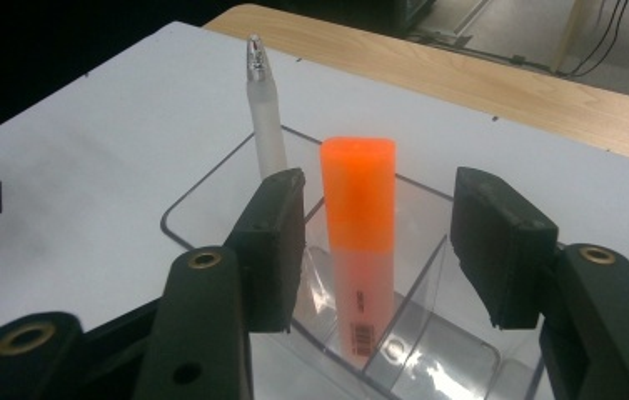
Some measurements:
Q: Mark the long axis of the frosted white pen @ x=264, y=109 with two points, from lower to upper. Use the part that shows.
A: x=274, y=176 and x=253, y=35
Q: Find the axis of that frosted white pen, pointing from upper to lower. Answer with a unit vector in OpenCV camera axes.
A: [0.10, 0.93, 0.34]
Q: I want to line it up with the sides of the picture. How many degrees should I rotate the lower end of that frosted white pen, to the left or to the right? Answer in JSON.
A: {"turn": "left", "degrees": 8}
